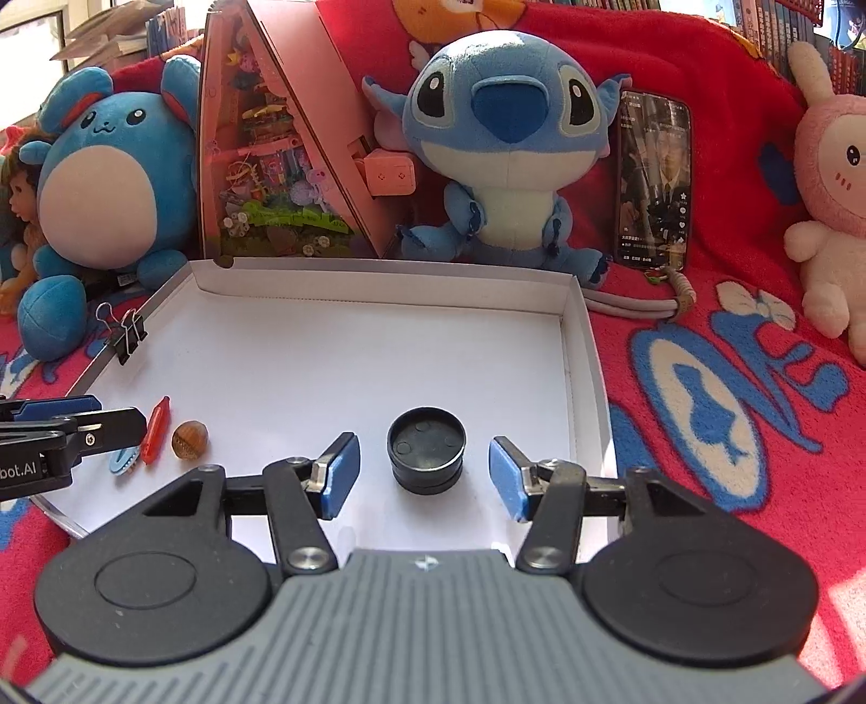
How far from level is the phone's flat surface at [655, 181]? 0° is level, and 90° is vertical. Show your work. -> Normal (right, down, forward): x=-0.12, y=0.34, z=-0.93
Up: x=-0.03, y=-0.72, z=-0.69
Result: 67 degrees
